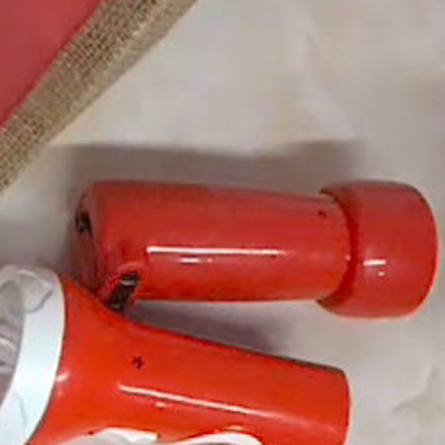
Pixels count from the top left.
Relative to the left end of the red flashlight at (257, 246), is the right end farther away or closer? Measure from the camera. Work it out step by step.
Ends: right (437, 253); left (74, 239)
Axis, left to right (right, down, forward): [0.90, 0.04, 0.44]
Result: Farther away.
